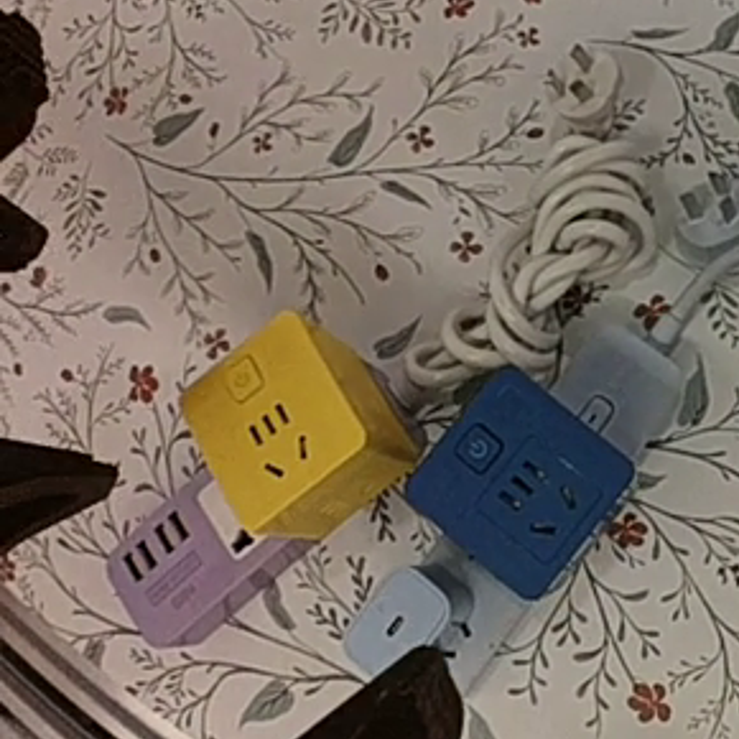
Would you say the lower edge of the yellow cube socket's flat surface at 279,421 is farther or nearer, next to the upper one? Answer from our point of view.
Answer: nearer
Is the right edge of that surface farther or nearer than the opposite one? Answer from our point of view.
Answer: nearer
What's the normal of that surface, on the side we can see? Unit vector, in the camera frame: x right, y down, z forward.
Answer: [-0.35, -0.20, -0.91]
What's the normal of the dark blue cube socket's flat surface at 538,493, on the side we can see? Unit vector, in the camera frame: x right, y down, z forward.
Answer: [-0.30, -0.19, -0.93]
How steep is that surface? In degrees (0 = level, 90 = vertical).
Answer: 2°
